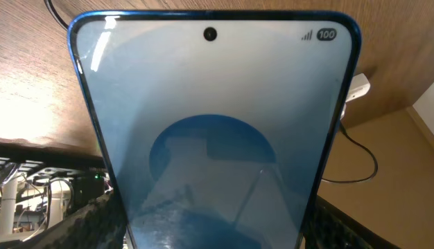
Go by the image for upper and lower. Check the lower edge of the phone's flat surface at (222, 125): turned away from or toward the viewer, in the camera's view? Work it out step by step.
Normal (right, down, forward): [-0.06, 0.45, -0.89]
Result: away
